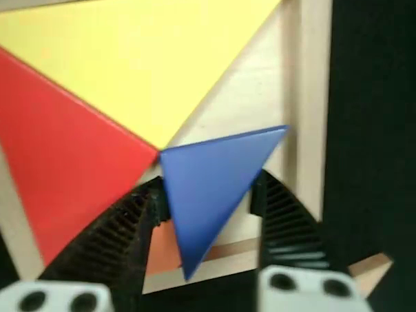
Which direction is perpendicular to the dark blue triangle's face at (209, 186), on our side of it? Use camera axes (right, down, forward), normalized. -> x=0.21, y=0.37, z=-0.91
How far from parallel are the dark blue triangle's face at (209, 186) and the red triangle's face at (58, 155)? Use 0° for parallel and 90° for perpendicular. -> 3°
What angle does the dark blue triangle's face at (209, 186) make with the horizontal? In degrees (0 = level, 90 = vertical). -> 2°
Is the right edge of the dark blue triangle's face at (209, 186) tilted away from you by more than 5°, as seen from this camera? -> yes
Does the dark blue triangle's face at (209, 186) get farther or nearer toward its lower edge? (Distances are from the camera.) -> farther
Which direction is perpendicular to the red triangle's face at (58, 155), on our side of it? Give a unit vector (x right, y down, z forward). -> x=0.20, y=0.41, z=-0.89
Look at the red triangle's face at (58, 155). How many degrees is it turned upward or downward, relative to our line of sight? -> downward by 25°
